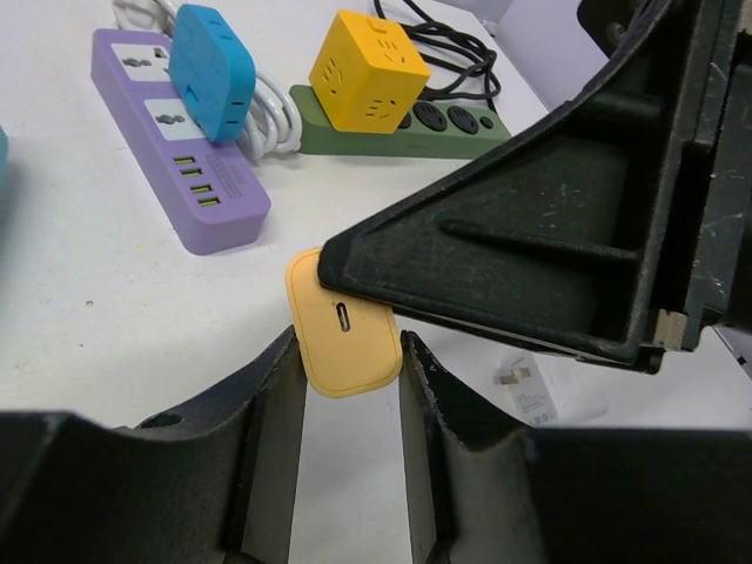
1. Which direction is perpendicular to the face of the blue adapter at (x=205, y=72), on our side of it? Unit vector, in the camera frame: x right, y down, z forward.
[-0.69, 0.28, -0.67]
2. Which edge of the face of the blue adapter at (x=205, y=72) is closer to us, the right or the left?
Right
